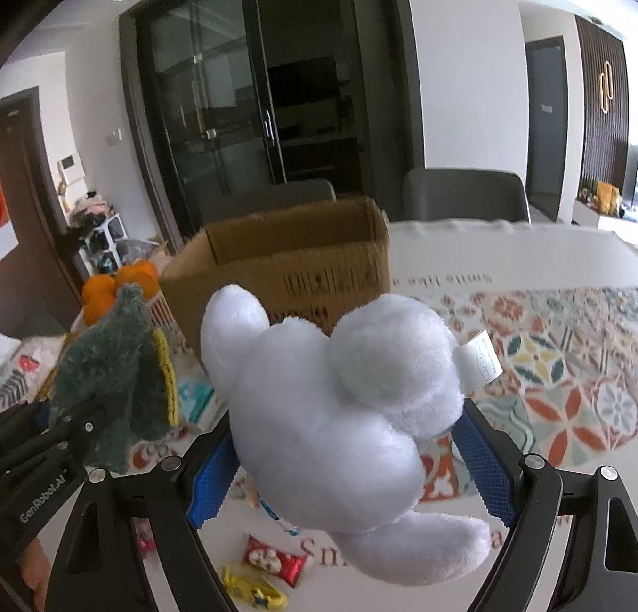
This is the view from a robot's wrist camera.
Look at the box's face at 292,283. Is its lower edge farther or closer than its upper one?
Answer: Farther.
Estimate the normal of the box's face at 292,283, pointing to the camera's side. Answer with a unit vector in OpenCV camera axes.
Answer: (-0.05, 0.60, -0.80)
